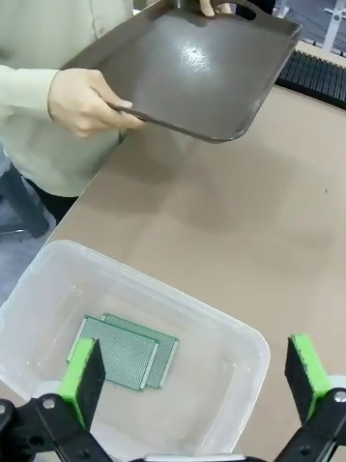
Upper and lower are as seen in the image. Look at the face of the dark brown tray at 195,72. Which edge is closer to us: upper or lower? the lower edge
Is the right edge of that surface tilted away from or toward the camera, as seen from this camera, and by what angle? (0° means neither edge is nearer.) 0°
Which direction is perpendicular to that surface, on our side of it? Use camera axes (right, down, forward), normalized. [-0.05, -0.53, -0.85]
